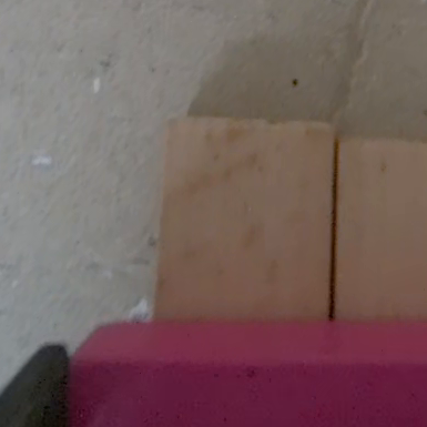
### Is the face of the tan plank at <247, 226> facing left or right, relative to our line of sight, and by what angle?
Left by 5°

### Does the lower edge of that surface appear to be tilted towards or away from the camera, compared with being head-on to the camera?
Away from the camera

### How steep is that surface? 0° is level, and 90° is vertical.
1°

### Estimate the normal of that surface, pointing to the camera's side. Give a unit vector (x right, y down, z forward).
[-0.12, 0.13, -0.98]

